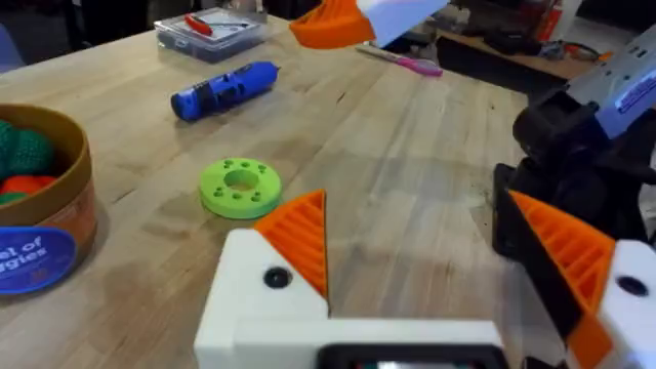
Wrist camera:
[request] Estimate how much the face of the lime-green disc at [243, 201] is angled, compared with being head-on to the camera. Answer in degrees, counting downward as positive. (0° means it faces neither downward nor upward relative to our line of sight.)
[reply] -47
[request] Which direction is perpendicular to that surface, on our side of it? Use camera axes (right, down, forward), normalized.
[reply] x=0.19, y=-0.76, z=-0.62
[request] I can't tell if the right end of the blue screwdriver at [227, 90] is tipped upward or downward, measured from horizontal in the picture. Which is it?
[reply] up
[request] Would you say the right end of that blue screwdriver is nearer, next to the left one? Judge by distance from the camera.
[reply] no
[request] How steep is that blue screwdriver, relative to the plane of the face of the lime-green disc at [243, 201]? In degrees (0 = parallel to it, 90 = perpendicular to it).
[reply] 3 degrees
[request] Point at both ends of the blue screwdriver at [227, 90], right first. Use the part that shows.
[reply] [278, 68] and [175, 113]
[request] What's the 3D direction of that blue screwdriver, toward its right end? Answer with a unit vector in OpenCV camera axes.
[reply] x=0.54, y=-0.49, z=0.69
